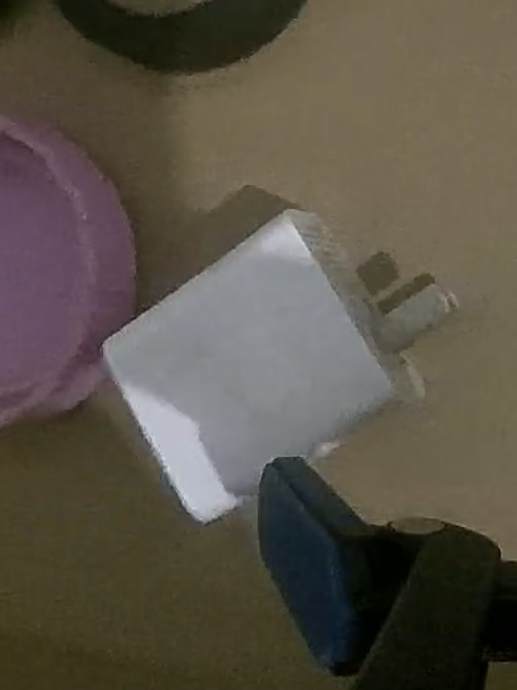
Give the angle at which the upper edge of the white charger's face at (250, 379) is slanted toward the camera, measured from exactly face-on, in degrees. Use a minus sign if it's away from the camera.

2

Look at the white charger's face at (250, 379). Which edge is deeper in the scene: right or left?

the left edge

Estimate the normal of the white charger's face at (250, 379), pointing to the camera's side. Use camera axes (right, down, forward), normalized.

x=-0.30, y=0.00, z=-0.95

